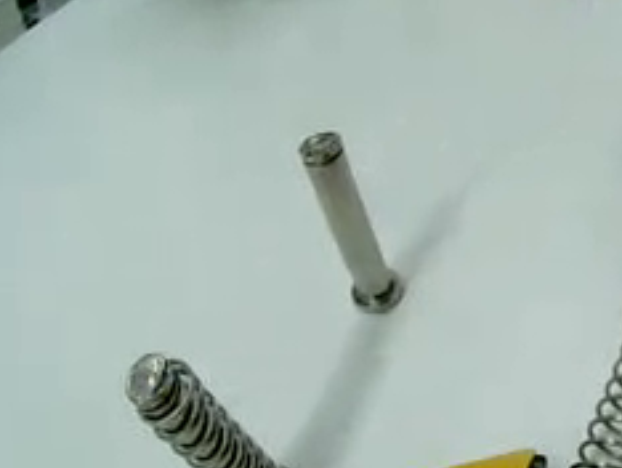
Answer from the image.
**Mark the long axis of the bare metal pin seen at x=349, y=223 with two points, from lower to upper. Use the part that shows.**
x=387, y=310 and x=315, y=134

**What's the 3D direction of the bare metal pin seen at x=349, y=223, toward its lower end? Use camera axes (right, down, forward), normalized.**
(0.35, 0.70, 0.63)

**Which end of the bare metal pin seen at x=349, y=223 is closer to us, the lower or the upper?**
upper

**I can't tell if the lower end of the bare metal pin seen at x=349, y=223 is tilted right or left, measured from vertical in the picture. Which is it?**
right

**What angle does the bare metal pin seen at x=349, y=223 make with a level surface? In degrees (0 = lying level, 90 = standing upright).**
88°

